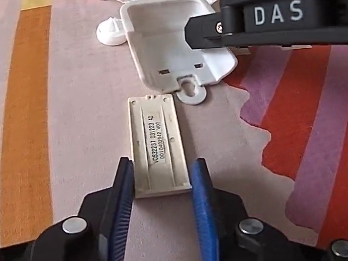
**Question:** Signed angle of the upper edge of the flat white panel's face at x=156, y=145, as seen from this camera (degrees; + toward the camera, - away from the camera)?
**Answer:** -32

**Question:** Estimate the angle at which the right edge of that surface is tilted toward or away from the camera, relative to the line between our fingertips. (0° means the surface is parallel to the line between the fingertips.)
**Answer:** Away by 1 deg

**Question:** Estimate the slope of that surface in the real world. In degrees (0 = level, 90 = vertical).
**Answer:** 1 deg

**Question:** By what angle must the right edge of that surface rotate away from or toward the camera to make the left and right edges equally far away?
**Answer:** Turn it toward the camera by 1 deg

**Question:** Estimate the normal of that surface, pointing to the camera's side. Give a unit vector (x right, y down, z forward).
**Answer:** x=0.06, y=-0.57, z=-0.82

